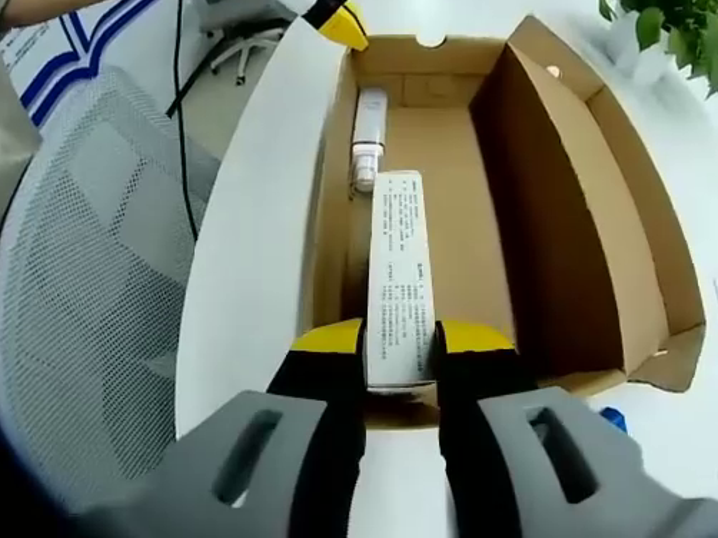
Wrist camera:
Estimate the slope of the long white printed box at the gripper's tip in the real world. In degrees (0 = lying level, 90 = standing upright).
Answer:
9 deg
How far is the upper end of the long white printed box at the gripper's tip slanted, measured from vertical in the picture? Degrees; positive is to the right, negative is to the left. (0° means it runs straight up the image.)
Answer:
-1
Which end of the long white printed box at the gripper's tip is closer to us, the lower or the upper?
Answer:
The lower end
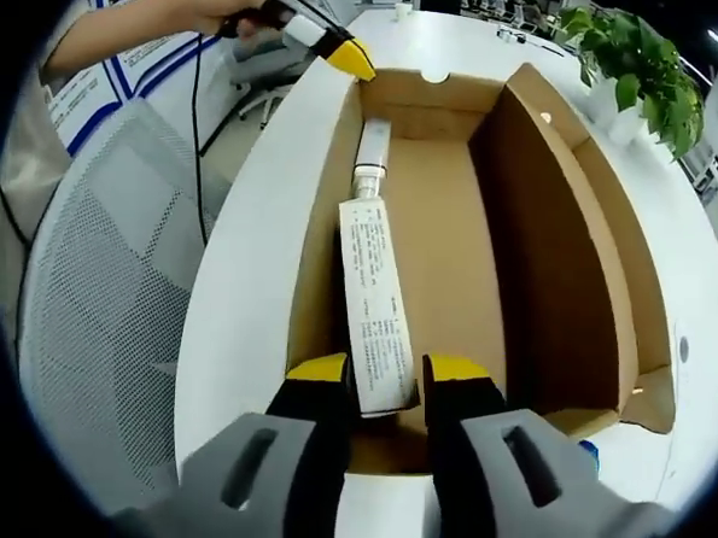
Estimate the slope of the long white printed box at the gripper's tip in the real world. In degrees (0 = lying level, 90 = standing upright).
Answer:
1 deg
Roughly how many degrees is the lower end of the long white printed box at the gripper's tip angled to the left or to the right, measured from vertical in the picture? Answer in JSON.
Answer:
{"direction": "right", "degrees": 8}
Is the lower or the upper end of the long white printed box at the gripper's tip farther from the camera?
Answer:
The upper end
